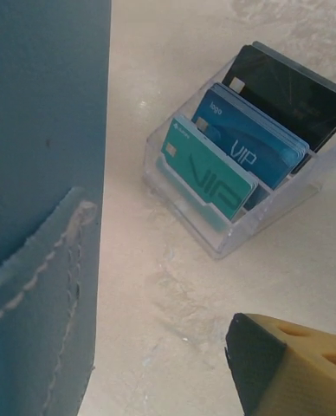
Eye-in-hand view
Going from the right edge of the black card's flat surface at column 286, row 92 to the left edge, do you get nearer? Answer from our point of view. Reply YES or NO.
NO
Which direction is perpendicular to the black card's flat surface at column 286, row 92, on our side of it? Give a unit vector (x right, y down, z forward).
x=-0.66, y=0.13, z=-0.74
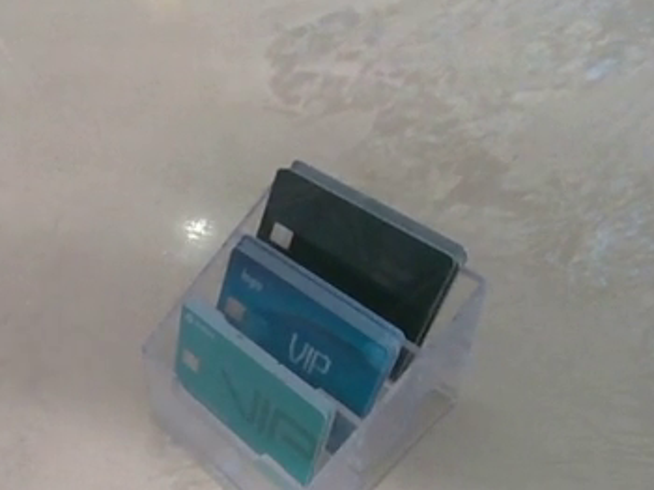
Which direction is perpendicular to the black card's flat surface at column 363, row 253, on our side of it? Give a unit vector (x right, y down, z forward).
x=-0.60, y=0.06, z=-0.80
